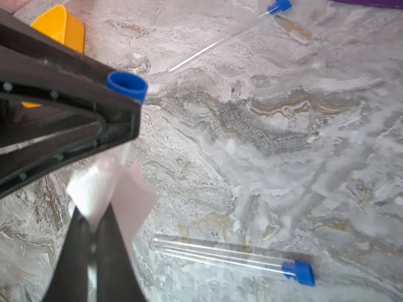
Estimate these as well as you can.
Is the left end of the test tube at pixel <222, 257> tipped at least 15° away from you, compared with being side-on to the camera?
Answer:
yes
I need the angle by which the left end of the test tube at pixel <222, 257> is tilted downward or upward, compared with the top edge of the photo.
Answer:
12° upward
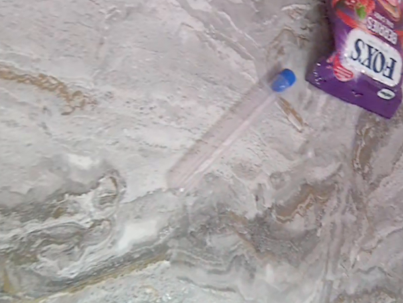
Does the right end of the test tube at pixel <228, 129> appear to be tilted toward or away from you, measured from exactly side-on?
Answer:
away from me
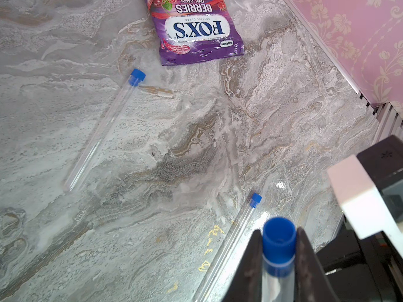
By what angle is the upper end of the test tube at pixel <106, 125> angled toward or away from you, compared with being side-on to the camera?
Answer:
2° away from me
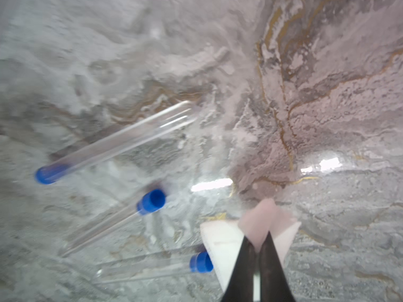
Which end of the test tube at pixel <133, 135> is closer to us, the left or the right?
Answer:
the right end
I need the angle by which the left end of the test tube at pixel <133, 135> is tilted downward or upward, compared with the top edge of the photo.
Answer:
24° downward
